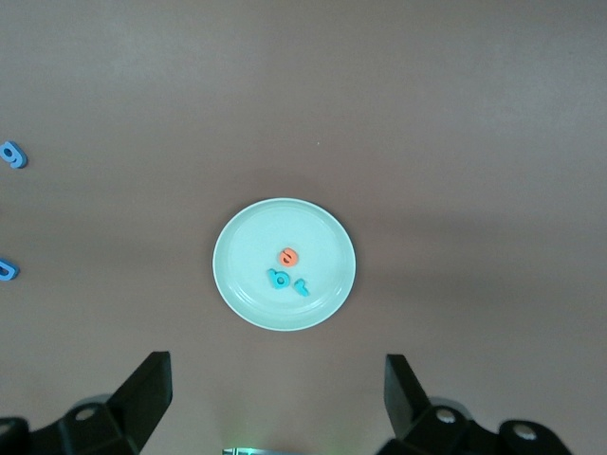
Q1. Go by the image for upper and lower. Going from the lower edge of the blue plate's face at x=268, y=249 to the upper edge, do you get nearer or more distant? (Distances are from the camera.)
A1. nearer

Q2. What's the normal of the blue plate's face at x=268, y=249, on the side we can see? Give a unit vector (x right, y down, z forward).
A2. (-0.01, 0.27, -0.96)

